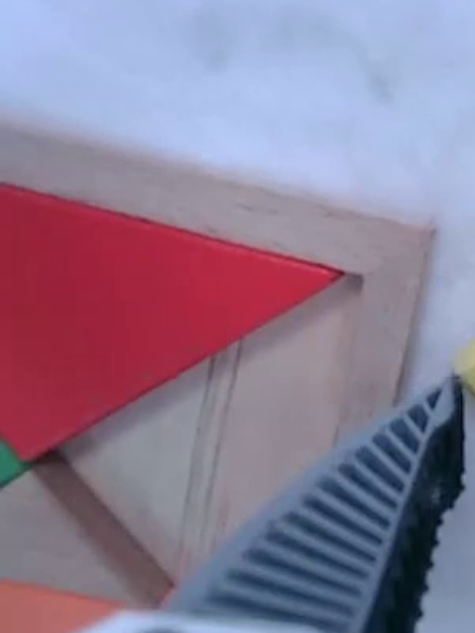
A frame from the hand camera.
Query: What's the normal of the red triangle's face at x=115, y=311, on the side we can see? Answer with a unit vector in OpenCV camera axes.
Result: [-0.35, 0.33, -0.88]
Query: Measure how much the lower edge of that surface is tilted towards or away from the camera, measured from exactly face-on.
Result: away by 21°
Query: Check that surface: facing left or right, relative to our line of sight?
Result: left
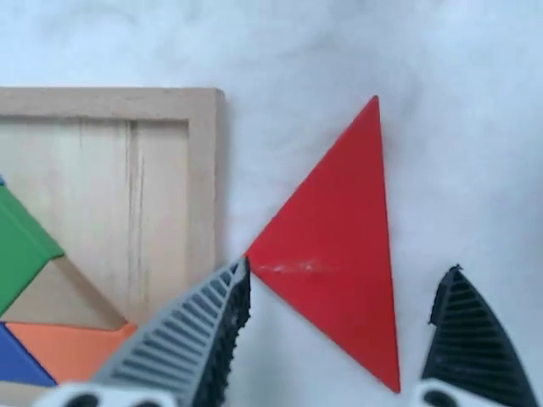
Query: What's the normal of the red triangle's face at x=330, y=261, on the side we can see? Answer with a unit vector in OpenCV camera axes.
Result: [-0.18, 0.12, -0.98]
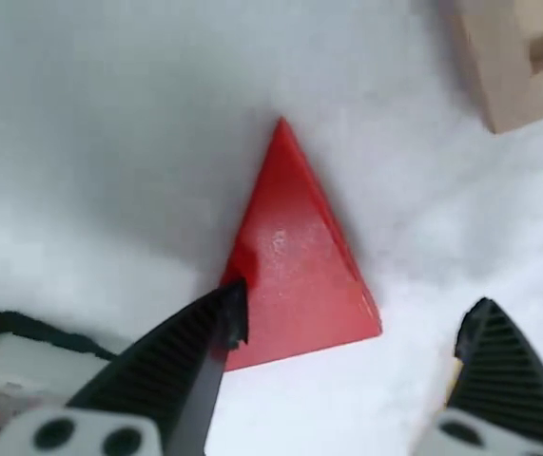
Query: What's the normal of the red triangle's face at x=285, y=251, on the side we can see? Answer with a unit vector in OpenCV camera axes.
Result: [-0.09, 0.53, -0.84]
